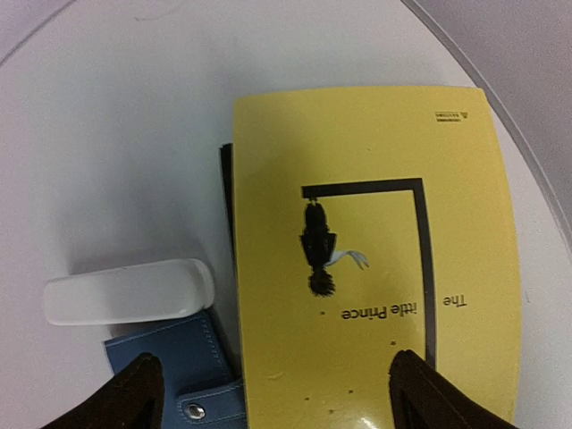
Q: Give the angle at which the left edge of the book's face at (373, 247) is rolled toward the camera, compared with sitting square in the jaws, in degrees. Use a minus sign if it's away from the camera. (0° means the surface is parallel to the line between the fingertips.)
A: -6
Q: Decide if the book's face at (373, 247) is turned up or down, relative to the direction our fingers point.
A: up
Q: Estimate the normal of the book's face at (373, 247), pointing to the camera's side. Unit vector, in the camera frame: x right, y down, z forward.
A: x=-0.08, y=-0.16, z=-0.98
